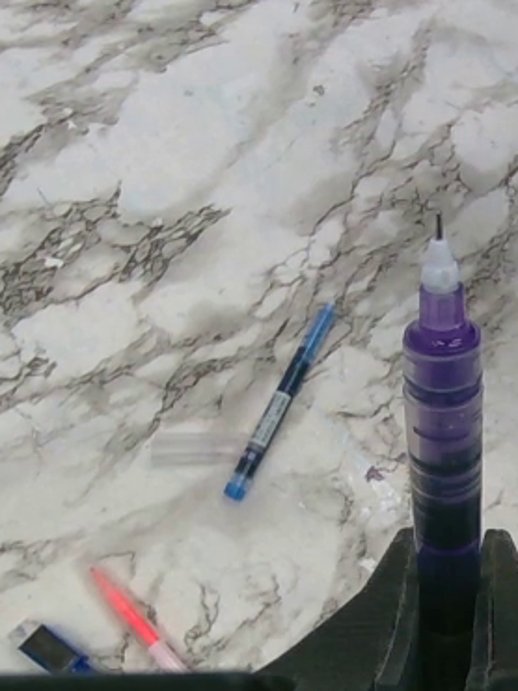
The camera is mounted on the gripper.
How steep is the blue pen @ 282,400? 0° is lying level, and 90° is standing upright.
1°
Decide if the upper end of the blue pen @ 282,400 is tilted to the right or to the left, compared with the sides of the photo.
right
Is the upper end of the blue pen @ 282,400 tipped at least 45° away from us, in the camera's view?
nope
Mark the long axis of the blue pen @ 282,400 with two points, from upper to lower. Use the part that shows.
332,303 and 230,498
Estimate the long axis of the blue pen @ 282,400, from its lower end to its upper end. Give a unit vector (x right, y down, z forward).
[0.45, -0.80, 0.40]
